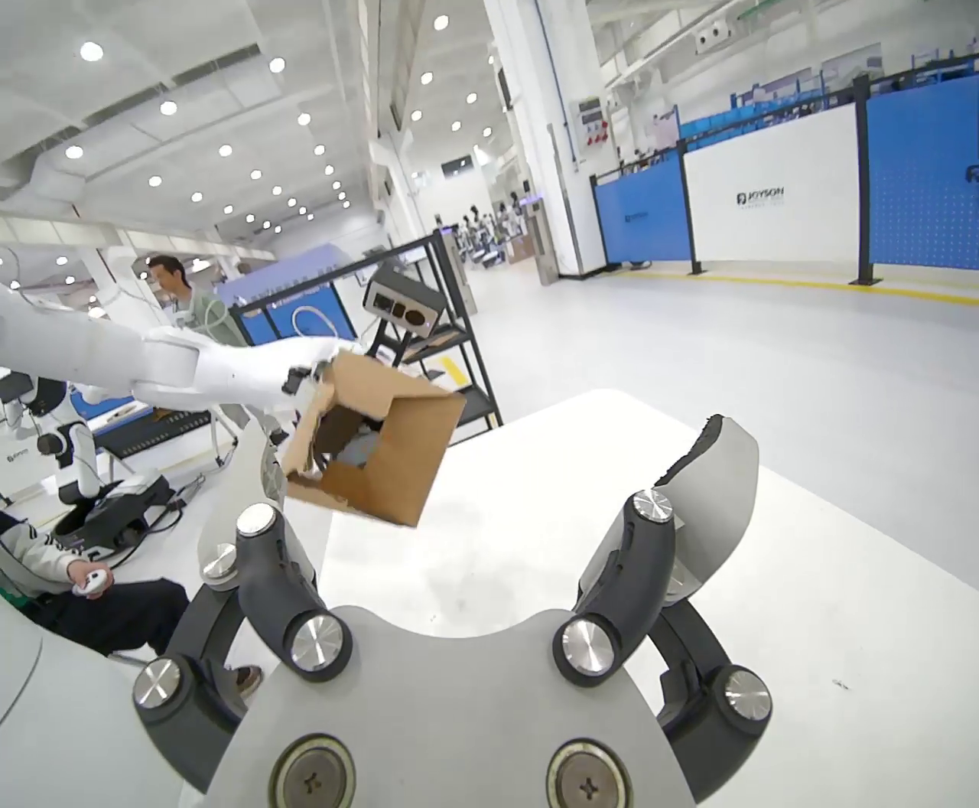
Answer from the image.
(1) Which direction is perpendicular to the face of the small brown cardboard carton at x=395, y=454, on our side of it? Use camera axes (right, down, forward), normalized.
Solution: [0.31, -0.09, -0.95]
